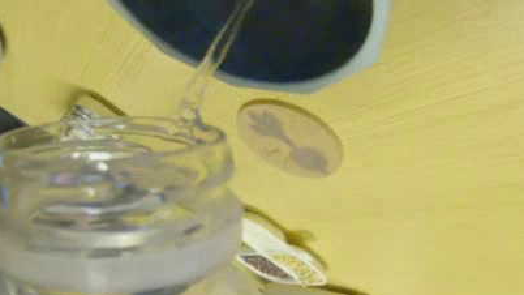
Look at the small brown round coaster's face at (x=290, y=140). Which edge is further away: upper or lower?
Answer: lower
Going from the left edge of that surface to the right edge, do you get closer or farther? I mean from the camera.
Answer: closer
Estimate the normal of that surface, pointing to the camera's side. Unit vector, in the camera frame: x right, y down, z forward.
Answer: (-0.51, 0.71, -0.48)
